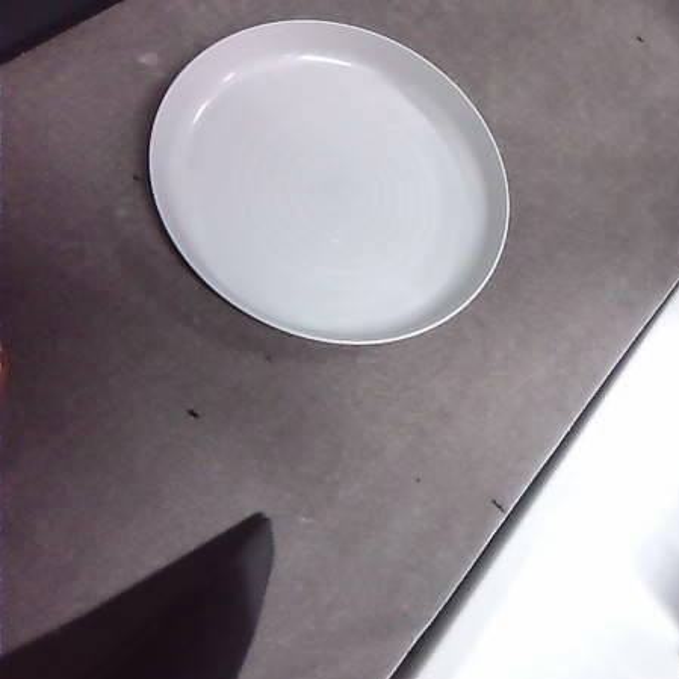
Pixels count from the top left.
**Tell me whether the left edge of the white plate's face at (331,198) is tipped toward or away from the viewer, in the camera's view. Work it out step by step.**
Normal (right, down, forward): (0.16, -0.27, -0.95)
Result: toward

